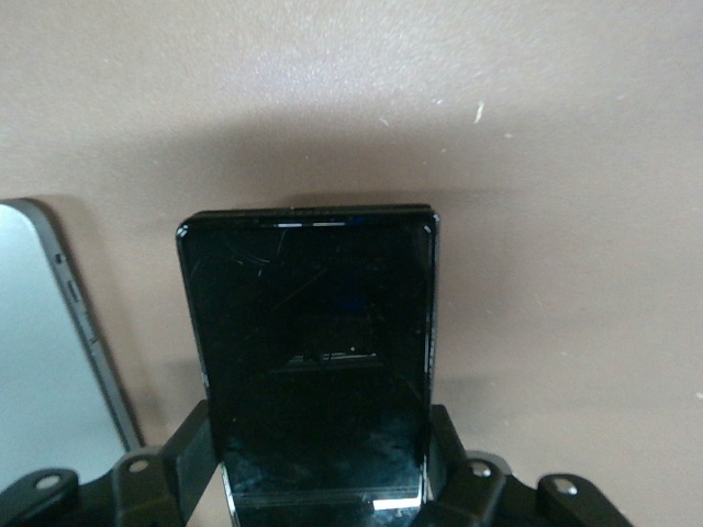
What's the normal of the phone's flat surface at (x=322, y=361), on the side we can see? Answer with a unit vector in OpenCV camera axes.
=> [0.00, 0.32, -0.95]
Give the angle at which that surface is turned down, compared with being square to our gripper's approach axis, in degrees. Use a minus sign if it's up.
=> 12
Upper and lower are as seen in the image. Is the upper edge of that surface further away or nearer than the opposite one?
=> nearer
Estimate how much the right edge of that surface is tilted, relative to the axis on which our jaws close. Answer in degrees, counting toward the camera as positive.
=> 0
